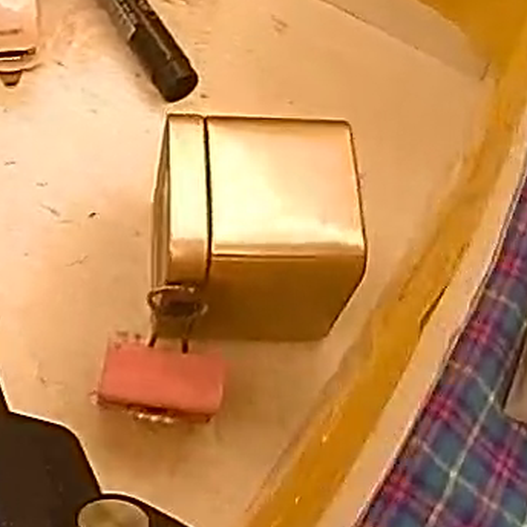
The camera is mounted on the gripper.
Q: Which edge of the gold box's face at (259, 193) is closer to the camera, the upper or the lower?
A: lower
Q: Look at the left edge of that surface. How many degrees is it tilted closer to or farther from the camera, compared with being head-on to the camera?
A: 12 degrees closer
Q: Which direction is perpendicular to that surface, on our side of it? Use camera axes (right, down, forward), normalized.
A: [0.19, -0.43, -0.88]
